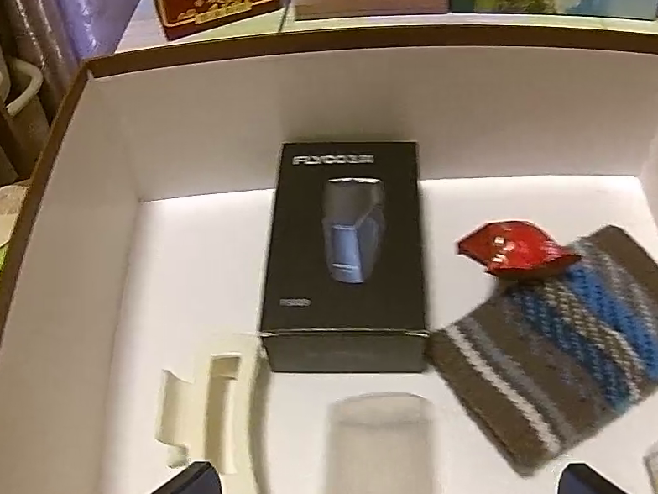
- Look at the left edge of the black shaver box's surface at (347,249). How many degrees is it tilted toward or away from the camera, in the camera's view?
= away from the camera by 3 degrees
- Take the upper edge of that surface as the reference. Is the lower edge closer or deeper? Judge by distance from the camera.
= closer
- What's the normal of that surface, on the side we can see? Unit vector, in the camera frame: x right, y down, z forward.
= [-0.06, -0.60, -0.80]
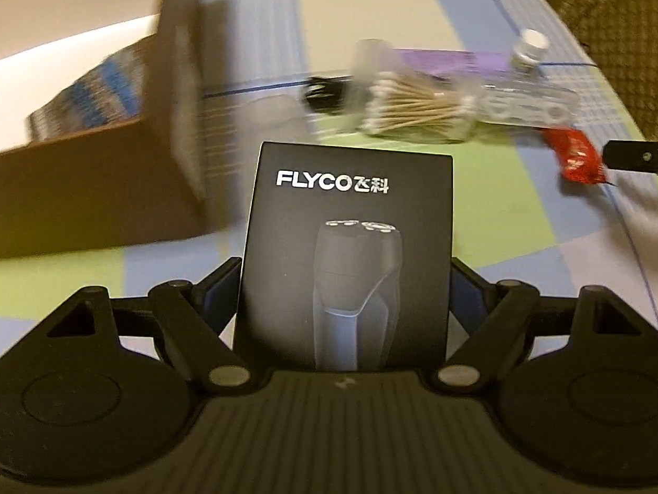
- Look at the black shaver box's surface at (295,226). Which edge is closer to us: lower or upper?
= the lower edge
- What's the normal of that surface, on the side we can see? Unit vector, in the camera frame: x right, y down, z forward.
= [-0.09, -0.21, -0.97]
